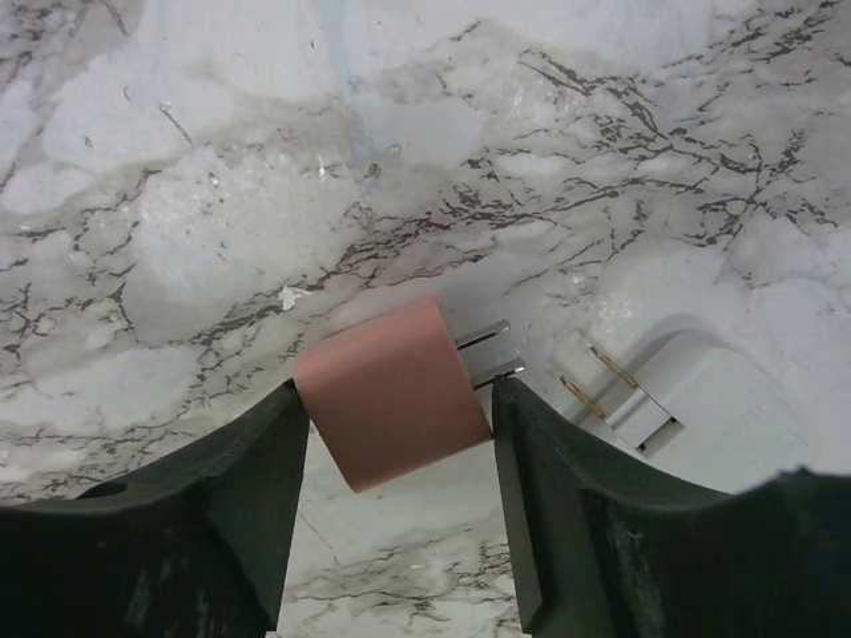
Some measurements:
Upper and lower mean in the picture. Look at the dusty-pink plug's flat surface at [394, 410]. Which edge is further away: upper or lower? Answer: The lower edge.
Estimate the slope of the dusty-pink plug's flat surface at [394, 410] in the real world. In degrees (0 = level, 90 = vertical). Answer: 6°.
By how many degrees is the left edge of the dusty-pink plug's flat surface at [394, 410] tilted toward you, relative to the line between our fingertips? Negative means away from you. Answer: 3
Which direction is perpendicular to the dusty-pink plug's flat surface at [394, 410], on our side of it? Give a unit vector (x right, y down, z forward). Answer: [0.04, 0.24, -0.97]
